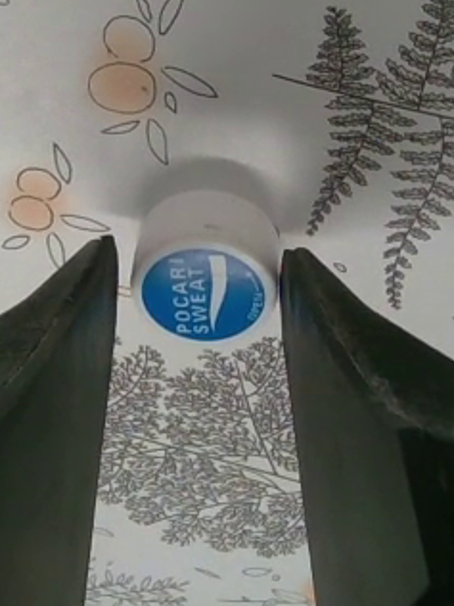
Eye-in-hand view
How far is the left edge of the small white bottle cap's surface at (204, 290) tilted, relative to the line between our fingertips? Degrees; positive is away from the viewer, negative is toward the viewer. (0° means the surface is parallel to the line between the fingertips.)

1

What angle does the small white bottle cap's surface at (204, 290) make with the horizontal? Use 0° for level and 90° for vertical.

12 deg

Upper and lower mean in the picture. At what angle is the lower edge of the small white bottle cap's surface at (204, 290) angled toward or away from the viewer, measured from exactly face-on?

31 deg away

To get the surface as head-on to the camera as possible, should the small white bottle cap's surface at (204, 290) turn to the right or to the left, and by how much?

Turn it 2 deg right

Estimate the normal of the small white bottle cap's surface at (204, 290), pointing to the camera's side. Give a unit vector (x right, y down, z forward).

x=0.00, y=0.52, z=-0.85

